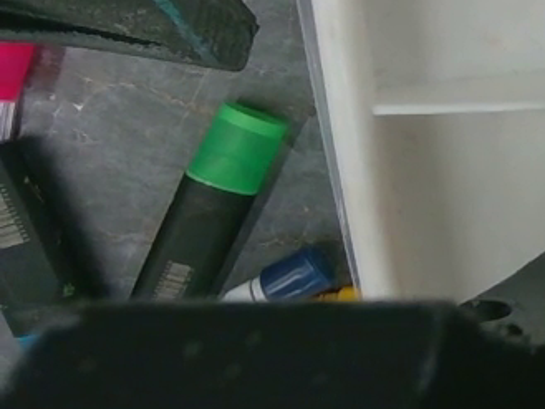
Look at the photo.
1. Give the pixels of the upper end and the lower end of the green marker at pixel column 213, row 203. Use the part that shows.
column 254, row 110 and column 169, row 304
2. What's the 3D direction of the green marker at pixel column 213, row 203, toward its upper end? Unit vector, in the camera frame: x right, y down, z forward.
[0.32, -0.89, -0.34]
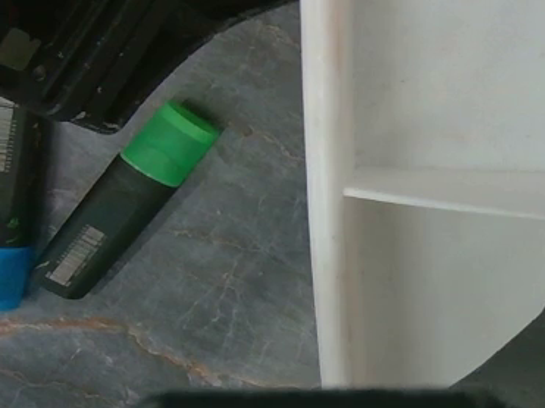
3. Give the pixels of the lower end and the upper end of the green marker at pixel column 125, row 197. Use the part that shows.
column 44, row 289 and column 196, row 115
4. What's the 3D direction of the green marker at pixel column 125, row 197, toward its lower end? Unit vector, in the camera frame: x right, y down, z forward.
[-0.57, 0.74, 0.35]
